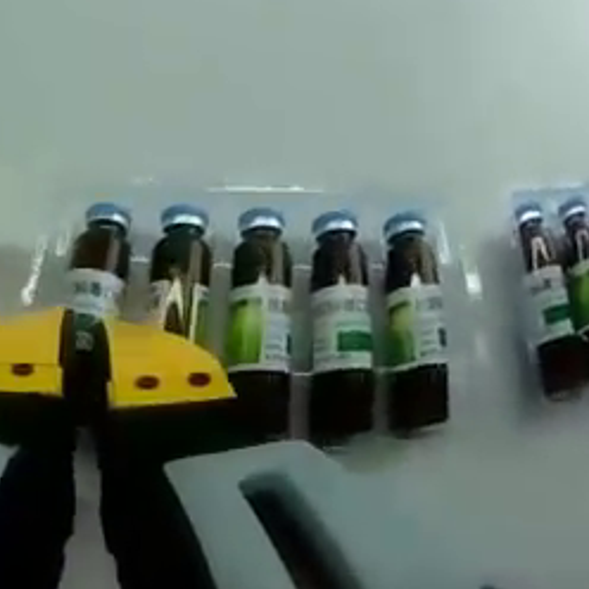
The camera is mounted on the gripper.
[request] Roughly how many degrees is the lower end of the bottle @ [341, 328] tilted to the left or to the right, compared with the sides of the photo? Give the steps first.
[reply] Ends: lower [339, 442]; upper [335, 212]
Result: To the right by 1 degree
